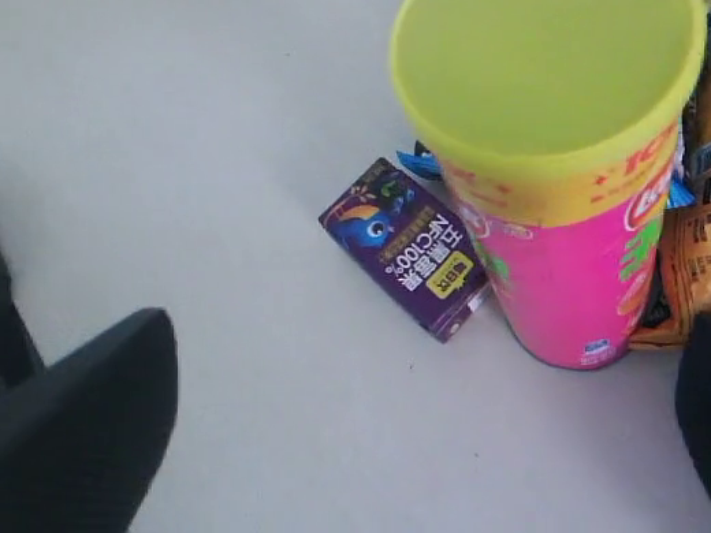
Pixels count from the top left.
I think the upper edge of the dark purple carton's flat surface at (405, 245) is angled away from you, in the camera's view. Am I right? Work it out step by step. Normal (right, down, forward): [-0.30, -0.37, -0.88]
Result: yep
